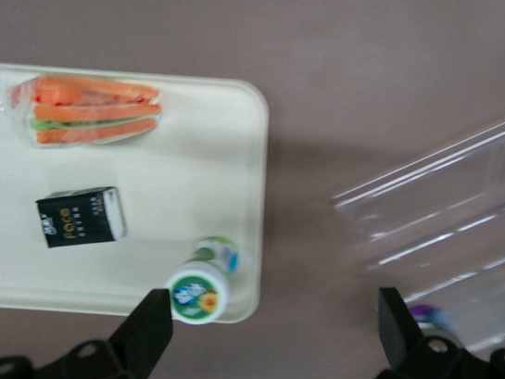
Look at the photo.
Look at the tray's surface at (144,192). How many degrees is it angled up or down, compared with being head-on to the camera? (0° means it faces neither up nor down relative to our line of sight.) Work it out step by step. Normal (right, down, forward): (-0.14, 0.25, -0.96)
Result: Down by 16°.
